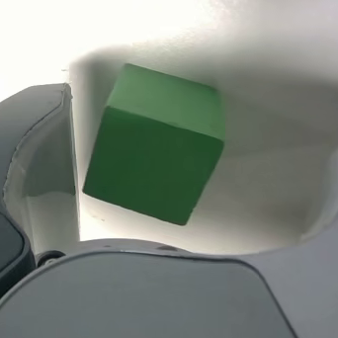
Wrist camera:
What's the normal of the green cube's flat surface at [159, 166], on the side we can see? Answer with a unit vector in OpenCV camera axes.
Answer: x=-0.05, y=0.53, z=-0.85
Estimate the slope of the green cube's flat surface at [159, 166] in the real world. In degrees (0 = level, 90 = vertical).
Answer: 4 degrees
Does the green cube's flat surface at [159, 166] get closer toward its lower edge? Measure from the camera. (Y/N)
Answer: N
